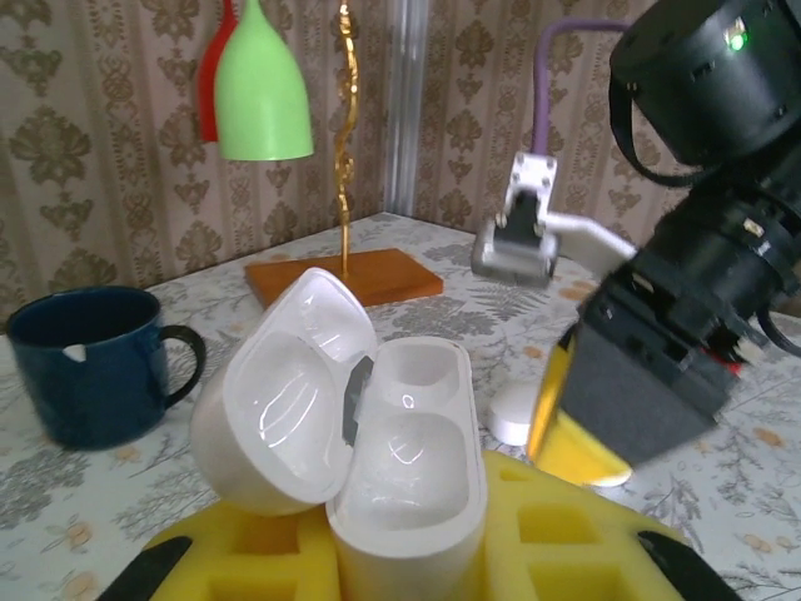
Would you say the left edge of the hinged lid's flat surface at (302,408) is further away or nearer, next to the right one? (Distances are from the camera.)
nearer
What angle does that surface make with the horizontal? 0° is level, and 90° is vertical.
47°
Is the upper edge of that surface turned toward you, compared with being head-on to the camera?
no
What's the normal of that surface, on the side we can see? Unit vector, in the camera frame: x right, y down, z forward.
(0.77, -0.55, -0.31)
